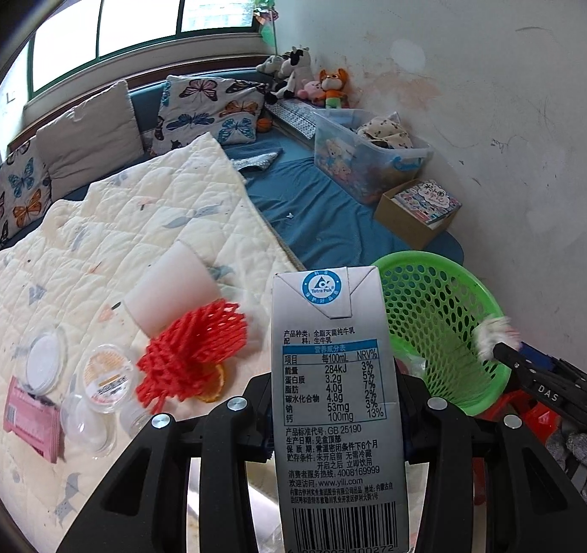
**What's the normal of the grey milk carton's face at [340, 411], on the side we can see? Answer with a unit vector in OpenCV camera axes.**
(-0.17, -0.46, -0.87)

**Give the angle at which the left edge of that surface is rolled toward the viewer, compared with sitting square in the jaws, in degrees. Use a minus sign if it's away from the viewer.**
-3

